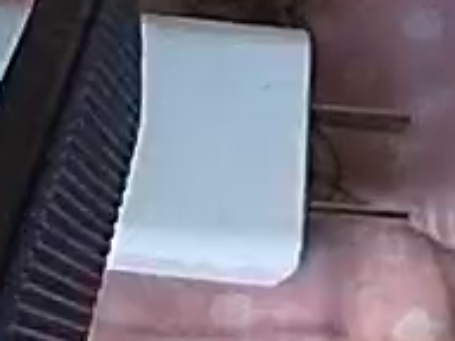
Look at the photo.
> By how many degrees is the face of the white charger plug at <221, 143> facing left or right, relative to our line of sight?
3 degrees right
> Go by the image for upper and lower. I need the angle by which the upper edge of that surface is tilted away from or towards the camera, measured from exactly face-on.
10 degrees away
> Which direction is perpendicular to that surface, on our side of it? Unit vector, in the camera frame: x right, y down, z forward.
[0.06, -0.15, -0.99]
